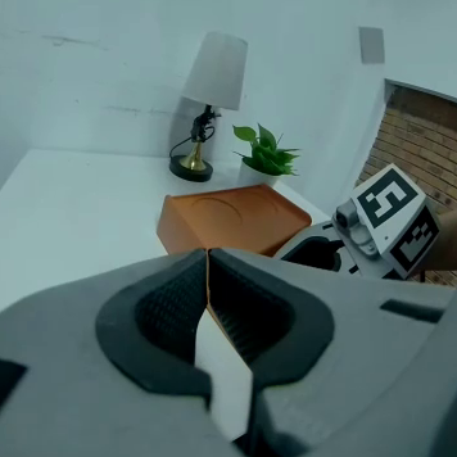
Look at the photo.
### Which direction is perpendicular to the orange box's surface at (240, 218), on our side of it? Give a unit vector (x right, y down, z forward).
(0.35, -0.70, -0.62)

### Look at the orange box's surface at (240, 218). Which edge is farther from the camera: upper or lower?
upper

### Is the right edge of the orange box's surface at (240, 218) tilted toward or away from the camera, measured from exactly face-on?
away

